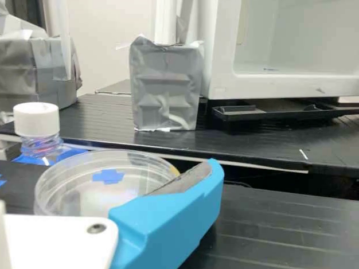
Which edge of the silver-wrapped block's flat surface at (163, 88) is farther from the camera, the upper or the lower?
Lower
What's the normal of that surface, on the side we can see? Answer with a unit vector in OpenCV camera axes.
[0.04, 0.37, -0.93]
